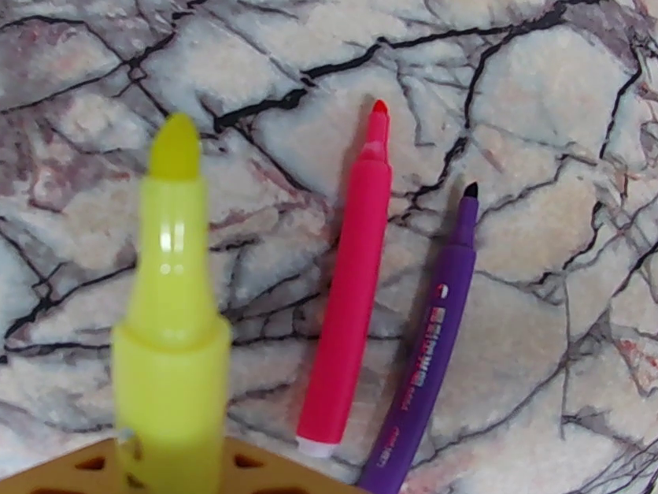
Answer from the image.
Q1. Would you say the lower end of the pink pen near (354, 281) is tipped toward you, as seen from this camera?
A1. Yes.

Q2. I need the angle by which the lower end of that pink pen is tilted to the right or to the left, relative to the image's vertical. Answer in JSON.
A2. {"direction": "left", "degrees": 11}

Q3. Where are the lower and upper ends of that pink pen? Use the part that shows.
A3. (312, 456) and (379, 100)

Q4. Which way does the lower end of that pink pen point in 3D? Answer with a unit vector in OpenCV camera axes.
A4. [-0.17, 0.97, -0.19]

